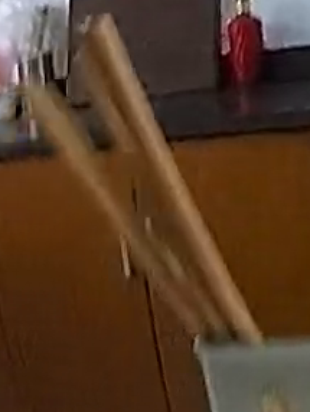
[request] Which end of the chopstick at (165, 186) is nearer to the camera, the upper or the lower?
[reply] Upper.
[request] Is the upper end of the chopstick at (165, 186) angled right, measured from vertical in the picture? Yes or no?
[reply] No.
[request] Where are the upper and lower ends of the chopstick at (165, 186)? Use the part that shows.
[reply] (87, 22) and (251, 347)
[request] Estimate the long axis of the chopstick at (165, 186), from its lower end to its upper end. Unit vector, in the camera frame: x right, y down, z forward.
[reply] [-0.47, -0.86, -0.20]
